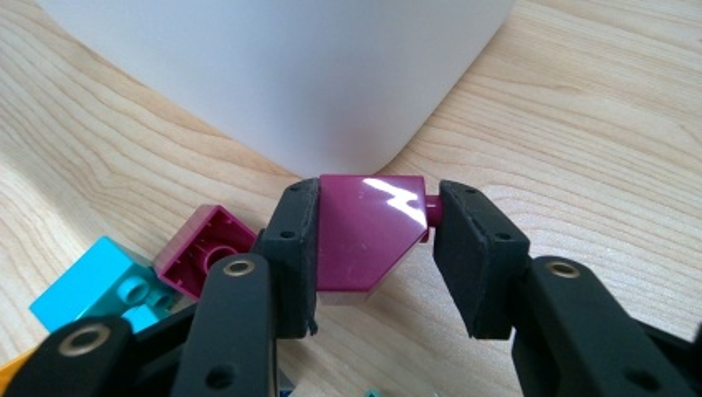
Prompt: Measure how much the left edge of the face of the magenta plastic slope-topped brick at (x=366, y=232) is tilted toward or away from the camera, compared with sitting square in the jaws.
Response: Away from the camera by 3°

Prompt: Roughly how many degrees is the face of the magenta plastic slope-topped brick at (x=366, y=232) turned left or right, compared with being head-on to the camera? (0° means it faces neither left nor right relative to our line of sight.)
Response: Left by 1°

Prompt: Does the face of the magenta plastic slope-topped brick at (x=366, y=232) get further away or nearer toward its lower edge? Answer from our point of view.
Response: Nearer

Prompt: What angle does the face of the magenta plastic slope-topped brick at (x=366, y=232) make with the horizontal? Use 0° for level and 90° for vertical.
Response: 4°

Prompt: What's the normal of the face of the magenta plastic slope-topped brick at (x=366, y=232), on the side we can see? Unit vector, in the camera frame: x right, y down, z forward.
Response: [-0.05, -0.43, -0.90]

